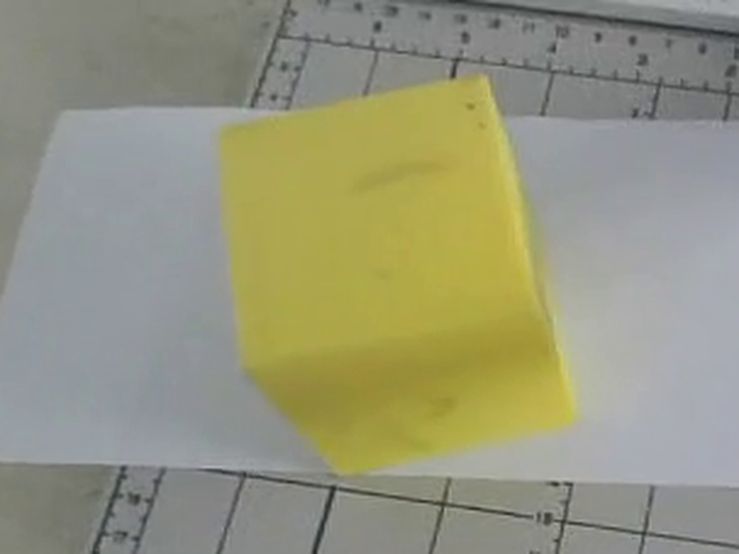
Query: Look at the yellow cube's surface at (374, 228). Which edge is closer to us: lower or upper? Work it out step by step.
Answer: Normal (right, down, forward): (-0.29, -0.52, -0.81)
Result: Lower.
